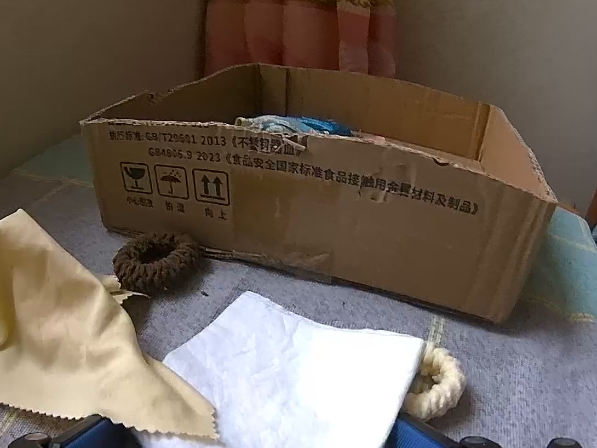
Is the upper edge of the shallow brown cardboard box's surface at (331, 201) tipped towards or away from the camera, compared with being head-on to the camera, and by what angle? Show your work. Normal (right, down, forward): (-0.30, 0.47, -0.83)
Result: towards by 25 degrees
